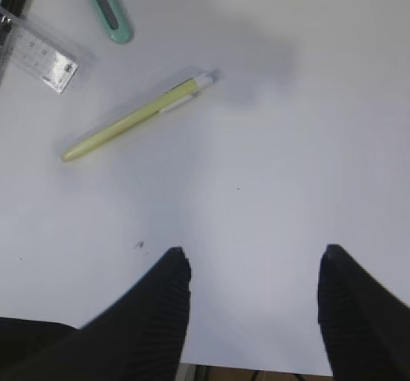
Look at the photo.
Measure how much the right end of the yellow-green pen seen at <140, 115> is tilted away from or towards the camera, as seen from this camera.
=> Towards the camera by 11°.
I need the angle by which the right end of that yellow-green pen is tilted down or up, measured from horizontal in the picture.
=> Up by 28°.
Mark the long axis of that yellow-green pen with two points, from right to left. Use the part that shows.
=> <213, 76> and <61, 158>
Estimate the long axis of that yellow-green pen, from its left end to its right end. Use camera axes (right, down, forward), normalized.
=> [0.87, -0.47, -0.14]
